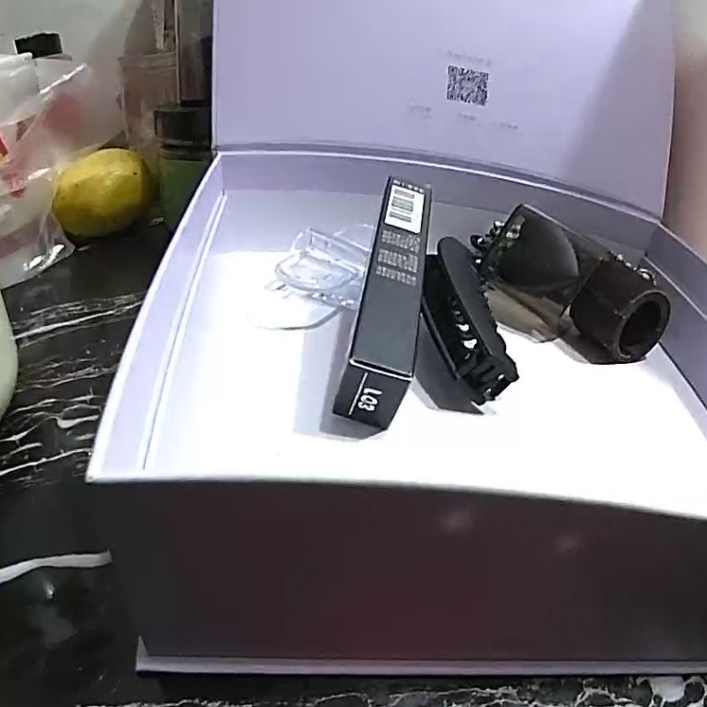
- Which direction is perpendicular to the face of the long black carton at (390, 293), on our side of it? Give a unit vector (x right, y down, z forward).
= [0.20, -0.67, -0.71]
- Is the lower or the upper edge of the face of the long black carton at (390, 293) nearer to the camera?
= Lower
